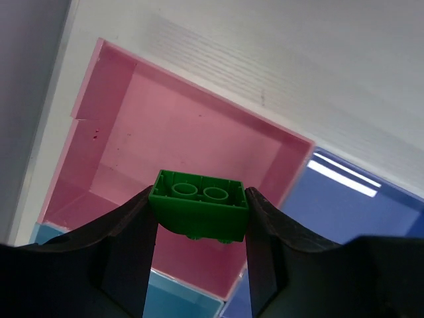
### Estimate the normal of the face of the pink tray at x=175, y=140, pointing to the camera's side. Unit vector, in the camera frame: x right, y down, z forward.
(-0.04, 0.19, -0.98)

